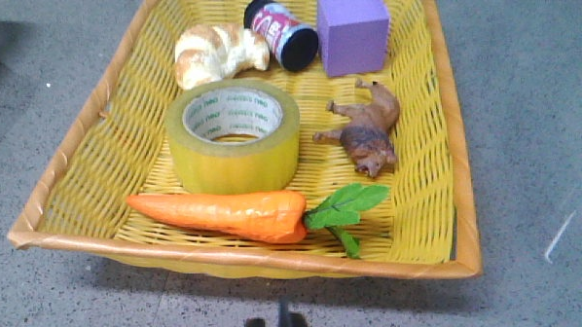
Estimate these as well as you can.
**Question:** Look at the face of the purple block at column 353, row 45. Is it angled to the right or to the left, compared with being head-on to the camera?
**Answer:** right

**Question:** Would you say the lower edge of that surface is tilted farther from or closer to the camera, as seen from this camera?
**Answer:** farther

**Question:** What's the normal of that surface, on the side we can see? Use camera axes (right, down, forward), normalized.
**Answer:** [0.13, 0.71, -0.69]

